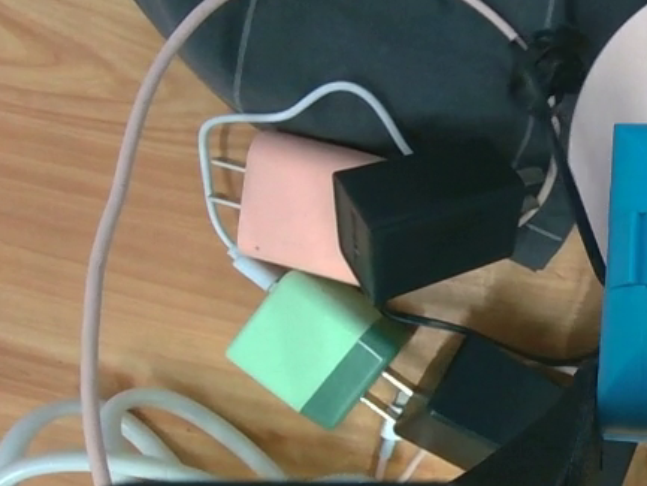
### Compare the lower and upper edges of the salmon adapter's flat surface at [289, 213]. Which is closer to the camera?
Upper.

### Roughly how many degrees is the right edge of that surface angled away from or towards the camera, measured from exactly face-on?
Towards by 25 deg.

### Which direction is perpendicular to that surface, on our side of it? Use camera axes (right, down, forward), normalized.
(-0.38, 0.23, -0.90)

